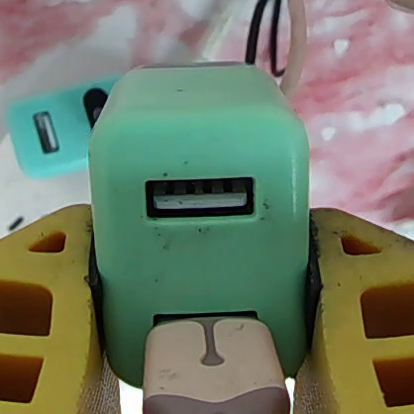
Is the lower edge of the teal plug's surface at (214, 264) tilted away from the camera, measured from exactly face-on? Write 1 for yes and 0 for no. 1
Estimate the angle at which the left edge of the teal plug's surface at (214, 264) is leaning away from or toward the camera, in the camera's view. Toward by 2°.
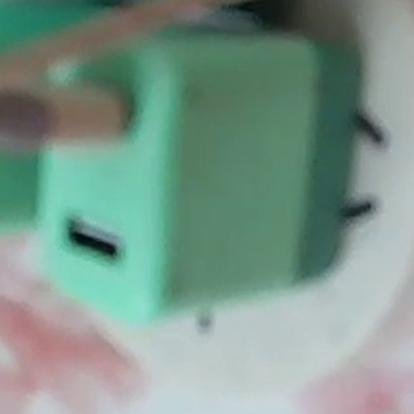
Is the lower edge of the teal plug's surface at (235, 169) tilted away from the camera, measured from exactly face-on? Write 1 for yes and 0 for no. 1
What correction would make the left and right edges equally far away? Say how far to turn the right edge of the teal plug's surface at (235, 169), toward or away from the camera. Turn it toward the camera by 48°.
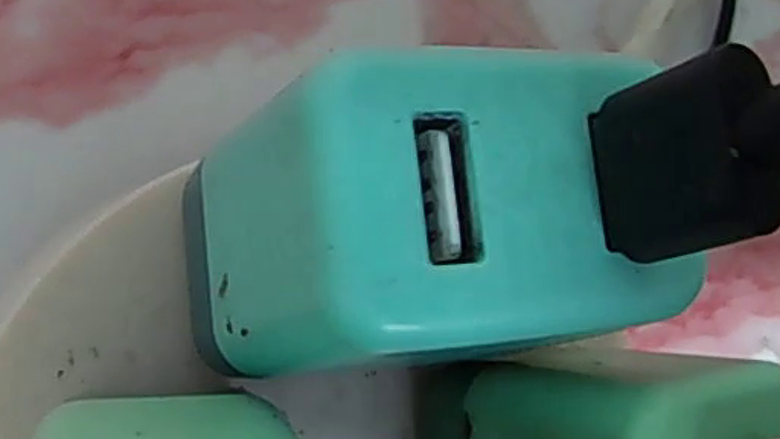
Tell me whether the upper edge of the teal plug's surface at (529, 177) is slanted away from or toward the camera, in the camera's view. Away.
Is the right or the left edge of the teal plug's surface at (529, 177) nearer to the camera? Left.
